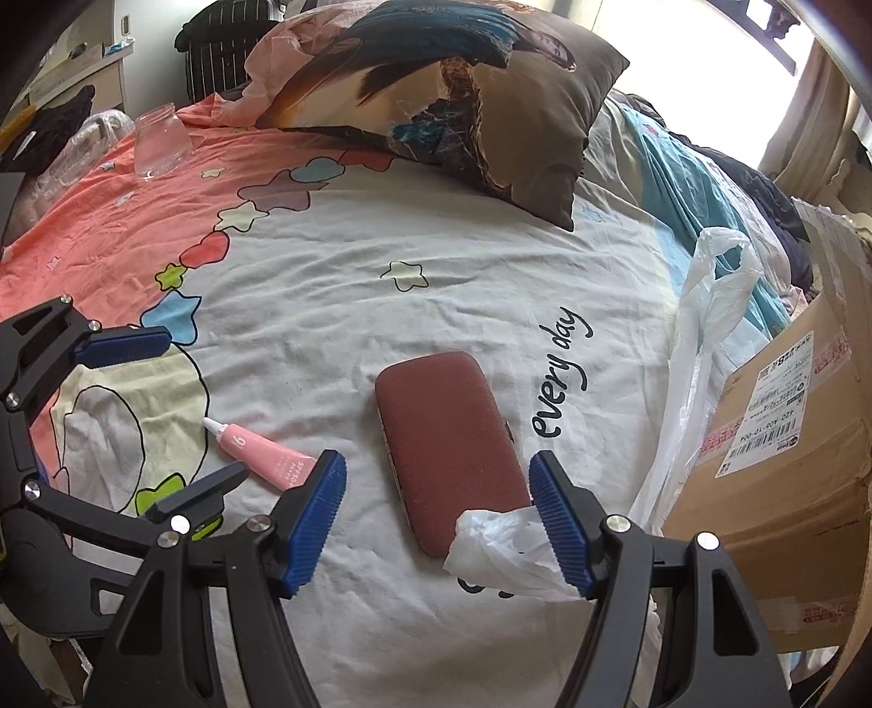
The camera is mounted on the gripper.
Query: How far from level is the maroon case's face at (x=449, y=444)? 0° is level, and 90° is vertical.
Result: 7°
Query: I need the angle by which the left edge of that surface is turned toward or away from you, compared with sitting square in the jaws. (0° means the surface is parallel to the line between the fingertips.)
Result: Toward by 4°
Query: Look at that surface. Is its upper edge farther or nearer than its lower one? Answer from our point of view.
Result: Farther
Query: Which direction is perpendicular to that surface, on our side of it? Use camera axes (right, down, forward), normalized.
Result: [0.07, -0.46, -0.88]
